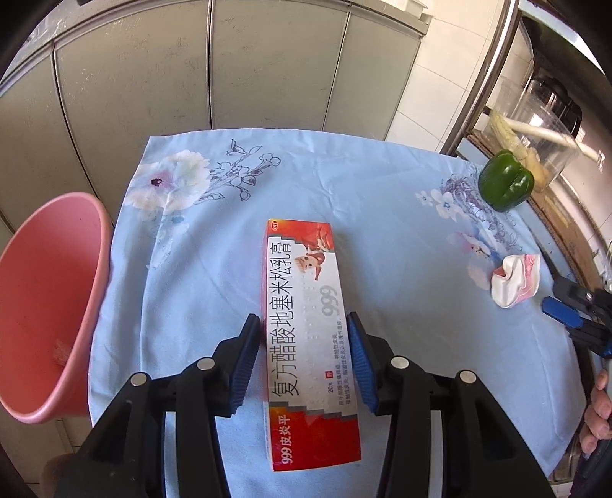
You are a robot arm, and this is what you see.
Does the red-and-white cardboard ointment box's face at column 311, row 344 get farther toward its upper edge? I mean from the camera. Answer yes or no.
yes
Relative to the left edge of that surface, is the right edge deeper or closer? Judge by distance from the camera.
deeper
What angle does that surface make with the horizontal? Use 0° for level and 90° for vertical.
3 degrees
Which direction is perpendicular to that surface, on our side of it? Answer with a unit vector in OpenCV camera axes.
(0.14, -0.56, -0.81)
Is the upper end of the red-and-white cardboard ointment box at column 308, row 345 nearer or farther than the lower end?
farther
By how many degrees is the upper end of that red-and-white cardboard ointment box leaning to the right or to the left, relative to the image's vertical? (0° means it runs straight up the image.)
3 degrees to the left
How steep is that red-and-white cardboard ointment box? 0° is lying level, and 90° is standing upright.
0 degrees
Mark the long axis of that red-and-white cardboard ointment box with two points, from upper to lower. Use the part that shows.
column 302, row 217 and column 315, row 470
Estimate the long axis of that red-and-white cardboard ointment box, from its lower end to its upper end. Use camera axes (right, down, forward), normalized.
(-0.05, -0.83, 0.56)
